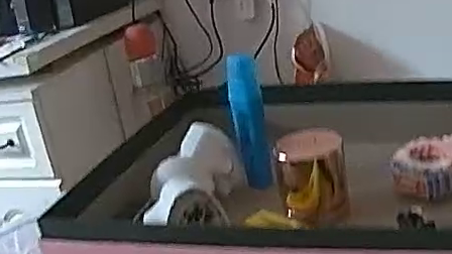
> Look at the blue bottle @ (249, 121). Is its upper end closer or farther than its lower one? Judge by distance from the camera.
Closer
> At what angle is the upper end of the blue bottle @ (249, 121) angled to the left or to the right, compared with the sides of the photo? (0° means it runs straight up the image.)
Left by 10°
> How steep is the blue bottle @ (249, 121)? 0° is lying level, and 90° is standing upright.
89°
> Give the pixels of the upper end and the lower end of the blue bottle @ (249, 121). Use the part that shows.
(238, 53) and (261, 189)
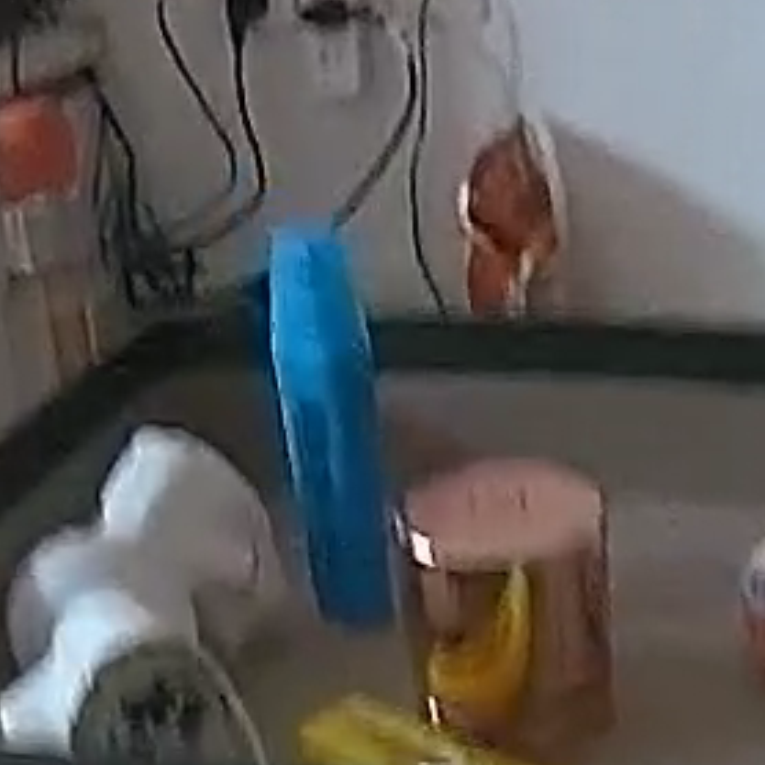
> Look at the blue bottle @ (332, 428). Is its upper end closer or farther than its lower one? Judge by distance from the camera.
Closer
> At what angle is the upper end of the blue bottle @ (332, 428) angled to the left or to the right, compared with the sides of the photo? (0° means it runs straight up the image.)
Left by 9°
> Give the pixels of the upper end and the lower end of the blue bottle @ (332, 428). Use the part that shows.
(301, 227) and (363, 630)
